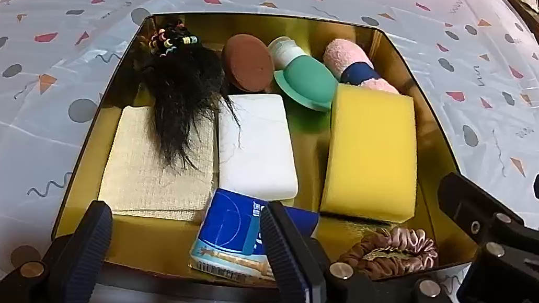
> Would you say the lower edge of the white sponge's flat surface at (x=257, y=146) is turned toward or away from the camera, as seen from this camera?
Toward
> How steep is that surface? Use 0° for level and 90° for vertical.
6 degrees
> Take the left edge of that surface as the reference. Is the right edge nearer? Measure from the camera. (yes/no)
No
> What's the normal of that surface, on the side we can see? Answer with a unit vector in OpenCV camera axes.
x=0.18, y=-0.54, z=-0.82
